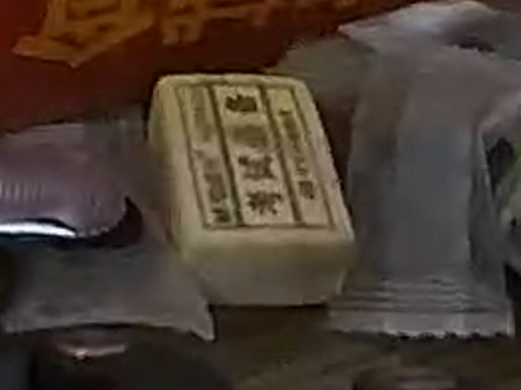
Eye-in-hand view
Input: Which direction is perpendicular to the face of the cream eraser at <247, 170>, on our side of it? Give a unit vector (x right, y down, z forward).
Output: (0.19, -0.67, -0.71)
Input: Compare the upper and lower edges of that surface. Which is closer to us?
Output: The lower edge.
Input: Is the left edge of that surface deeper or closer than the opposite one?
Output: Closer.
